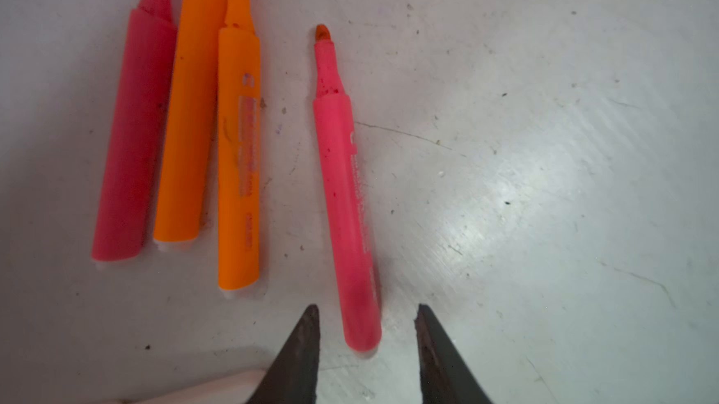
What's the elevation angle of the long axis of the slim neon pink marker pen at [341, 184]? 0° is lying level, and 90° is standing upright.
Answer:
3°
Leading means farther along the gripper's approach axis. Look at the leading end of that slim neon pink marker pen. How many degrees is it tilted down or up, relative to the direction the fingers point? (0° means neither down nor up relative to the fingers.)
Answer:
65° up
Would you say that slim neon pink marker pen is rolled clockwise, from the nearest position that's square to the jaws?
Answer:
no
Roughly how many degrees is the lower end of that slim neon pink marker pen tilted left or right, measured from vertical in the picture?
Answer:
8° right
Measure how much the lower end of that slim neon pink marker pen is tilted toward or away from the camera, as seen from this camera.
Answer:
5° away
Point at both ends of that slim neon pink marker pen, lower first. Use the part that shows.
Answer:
[364, 352] and [320, 24]
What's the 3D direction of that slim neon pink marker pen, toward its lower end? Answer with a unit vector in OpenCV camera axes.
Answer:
(0.14, 0.98, 0.14)
